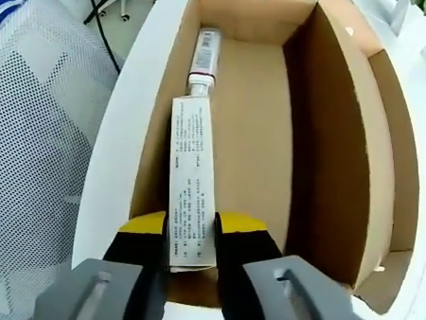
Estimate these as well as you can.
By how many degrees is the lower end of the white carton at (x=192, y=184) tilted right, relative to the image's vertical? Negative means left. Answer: 1
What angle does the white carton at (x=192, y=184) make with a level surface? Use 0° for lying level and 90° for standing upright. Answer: 9 degrees.
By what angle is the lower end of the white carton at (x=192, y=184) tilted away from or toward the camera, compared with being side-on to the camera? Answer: 20 degrees toward.
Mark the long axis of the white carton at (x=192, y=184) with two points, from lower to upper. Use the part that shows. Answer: (x=194, y=271) and (x=191, y=97)
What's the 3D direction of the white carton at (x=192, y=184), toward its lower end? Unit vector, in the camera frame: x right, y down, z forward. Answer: [0.06, 0.92, -0.39]
